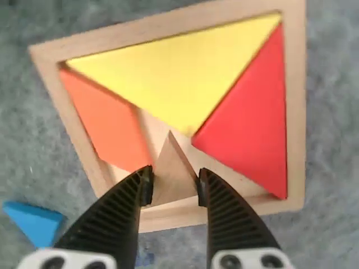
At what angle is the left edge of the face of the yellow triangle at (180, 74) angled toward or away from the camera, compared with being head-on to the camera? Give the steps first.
Normal (right, down, forward): x=0.02, y=0.42, z=-0.91
Result: Toward the camera by 1 deg
